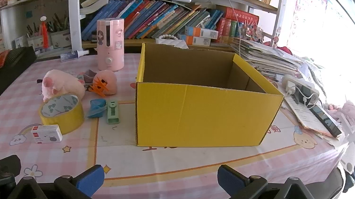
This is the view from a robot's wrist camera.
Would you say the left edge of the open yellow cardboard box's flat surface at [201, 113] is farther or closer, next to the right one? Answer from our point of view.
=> Closer
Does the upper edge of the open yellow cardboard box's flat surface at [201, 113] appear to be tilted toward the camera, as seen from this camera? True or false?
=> True
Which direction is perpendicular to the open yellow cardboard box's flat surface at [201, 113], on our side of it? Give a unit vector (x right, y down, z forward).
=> [0.11, 0.54, -0.83]
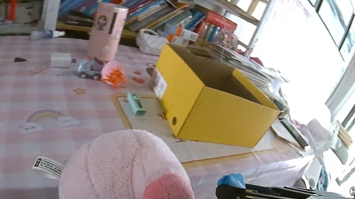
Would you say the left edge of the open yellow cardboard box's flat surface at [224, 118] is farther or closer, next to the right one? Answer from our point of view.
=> Closer
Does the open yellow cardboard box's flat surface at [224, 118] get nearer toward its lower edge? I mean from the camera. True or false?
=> False
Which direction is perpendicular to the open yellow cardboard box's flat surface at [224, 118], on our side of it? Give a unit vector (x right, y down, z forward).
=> [0.33, 0.56, -0.76]
